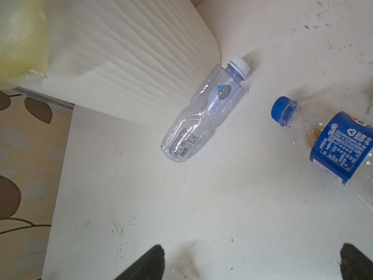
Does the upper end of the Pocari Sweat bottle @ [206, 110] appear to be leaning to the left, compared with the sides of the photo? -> no
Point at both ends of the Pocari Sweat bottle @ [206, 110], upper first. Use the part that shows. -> [244, 61] and [169, 158]
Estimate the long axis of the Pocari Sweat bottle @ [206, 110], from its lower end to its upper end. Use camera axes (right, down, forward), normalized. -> x=0.59, y=-0.75, z=-0.30
